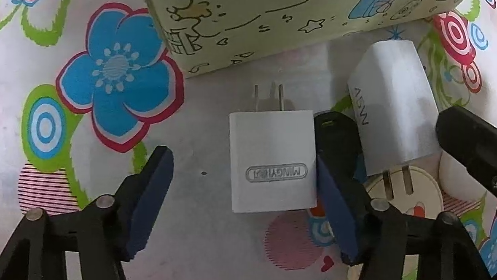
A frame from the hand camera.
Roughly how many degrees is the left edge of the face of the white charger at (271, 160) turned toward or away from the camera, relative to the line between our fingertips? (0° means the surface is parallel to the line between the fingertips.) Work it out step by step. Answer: Normal (right, down, forward): (0.01, -0.07, -1.00)
Line between the fingertips: (1.00, 0.00, 0.04)
Result: 2 degrees away from the camera
